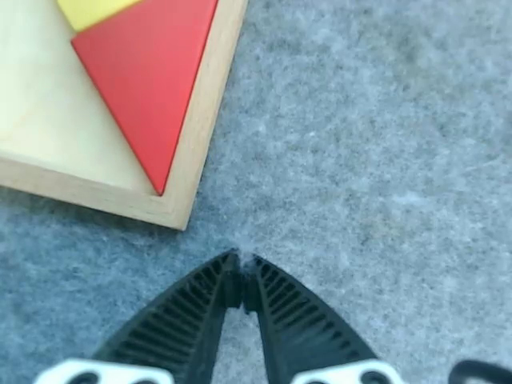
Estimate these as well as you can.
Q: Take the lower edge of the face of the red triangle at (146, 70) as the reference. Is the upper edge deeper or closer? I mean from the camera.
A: deeper
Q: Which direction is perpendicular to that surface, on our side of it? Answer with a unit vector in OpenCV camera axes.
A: x=0.03, y=-0.12, z=-0.99
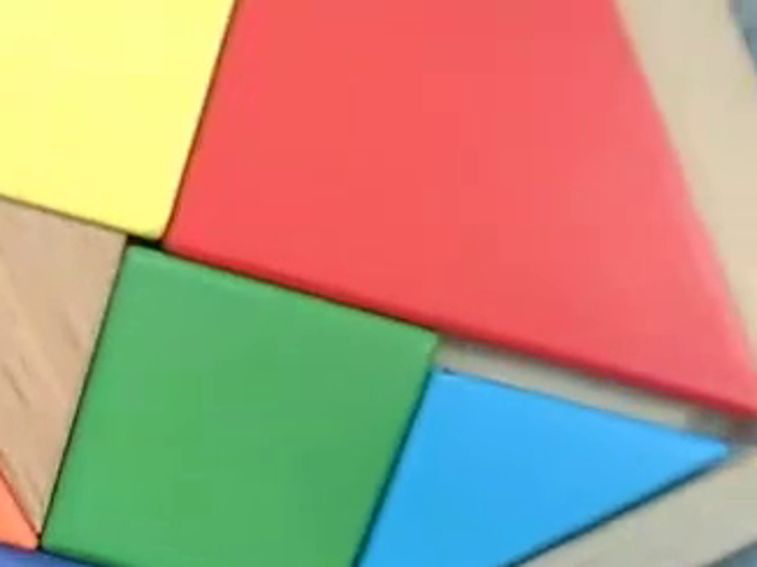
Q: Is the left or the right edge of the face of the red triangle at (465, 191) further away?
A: right
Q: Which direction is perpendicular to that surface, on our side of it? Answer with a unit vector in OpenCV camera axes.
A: x=0.28, y=0.05, z=-0.96
